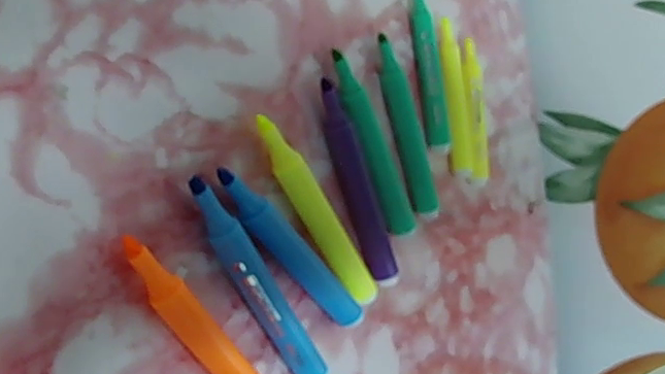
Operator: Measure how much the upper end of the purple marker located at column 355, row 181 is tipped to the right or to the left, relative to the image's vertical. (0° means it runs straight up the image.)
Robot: 17 degrees to the left
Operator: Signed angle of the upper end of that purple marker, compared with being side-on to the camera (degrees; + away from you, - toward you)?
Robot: -15
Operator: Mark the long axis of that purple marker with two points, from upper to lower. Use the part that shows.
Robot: column 323, row 78 and column 387, row 285
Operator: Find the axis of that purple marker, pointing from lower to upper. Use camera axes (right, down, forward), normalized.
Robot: [-0.30, -0.92, -0.25]
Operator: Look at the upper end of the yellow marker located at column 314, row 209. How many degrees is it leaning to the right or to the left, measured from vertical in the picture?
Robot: 31 degrees to the left
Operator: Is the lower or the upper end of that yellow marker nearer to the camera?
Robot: the upper end
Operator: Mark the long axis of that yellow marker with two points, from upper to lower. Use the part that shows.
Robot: column 257, row 116 and column 370, row 302
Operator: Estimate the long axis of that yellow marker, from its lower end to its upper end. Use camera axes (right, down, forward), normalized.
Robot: [-0.44, -0.76, -0.47]
